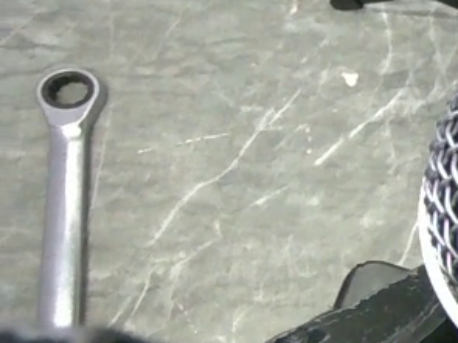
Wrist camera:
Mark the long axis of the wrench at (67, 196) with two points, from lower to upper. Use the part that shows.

(59, 328) and (74, 68)

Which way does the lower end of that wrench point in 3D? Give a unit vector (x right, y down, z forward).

[0.02, 0.95, -0.31]

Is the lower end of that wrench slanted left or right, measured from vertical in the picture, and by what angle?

3° left

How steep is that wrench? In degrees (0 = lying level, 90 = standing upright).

1°

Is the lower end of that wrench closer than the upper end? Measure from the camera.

Yes

